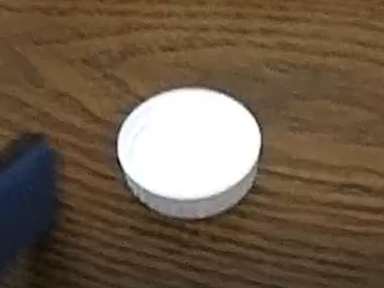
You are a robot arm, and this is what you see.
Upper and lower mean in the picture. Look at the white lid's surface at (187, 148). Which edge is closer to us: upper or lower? the lower edge
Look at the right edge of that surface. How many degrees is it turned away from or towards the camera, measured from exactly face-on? towards the camera by 4 deg
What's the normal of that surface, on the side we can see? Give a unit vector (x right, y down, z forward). (-0.05, -0.60, -0.80)
